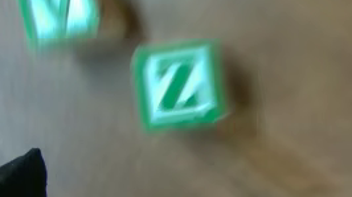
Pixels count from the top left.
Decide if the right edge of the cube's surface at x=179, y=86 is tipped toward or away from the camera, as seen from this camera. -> Toward the camera.
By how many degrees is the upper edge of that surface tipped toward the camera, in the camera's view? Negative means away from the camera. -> 4
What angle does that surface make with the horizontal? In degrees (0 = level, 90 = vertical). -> 2 degrees.
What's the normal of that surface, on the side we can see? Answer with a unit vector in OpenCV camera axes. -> (-0.22, 0.09, -0.97)
